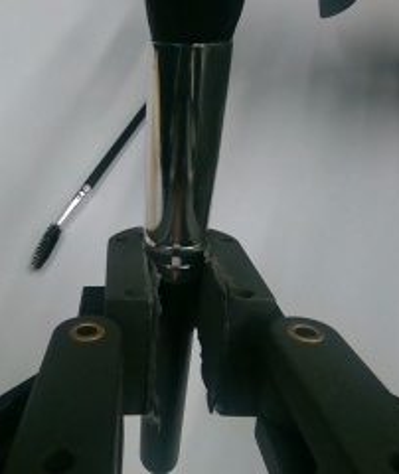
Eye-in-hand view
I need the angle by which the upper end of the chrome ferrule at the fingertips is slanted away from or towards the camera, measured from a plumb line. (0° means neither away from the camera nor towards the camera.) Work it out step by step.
Ends: upper 190,41; lower 173,281
Axis, lower to upper (right, down, forward): [0.09, -0.89, -0.44]
Up: [0.25, -0.49, -0.84]
Result: 31 deg away
